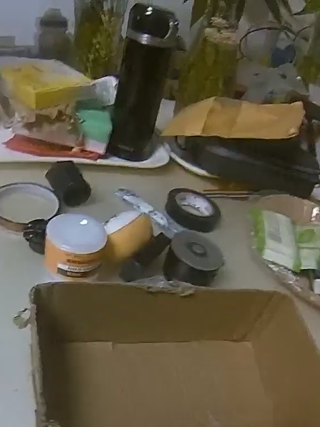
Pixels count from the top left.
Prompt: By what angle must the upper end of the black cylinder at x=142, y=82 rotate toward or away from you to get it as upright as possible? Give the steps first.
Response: Ends: upper x=154, y=5; lower x=128, y=160
Axis, lower to upper (right, down, forward): [0.26, -0.78, -0.57]
Up: [0.27, -0.80, -0.54]
Result: Turn it 2 degrees away from me

